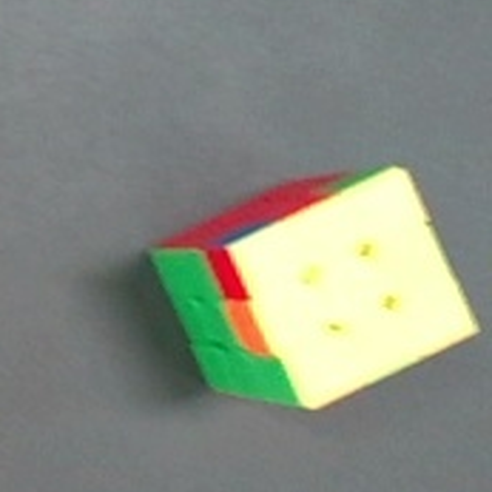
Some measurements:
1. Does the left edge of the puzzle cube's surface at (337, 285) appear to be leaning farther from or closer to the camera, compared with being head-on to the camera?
closer
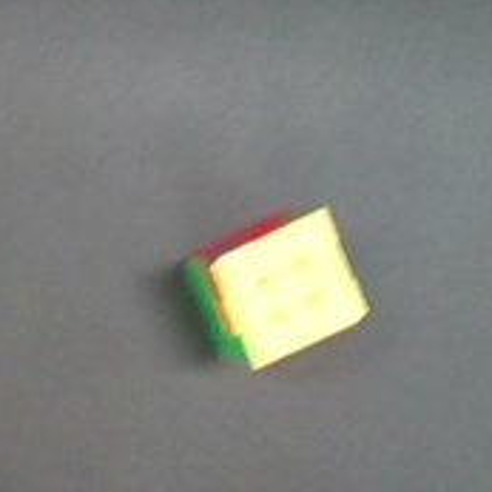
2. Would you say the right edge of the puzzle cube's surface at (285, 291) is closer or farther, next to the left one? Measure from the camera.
farther
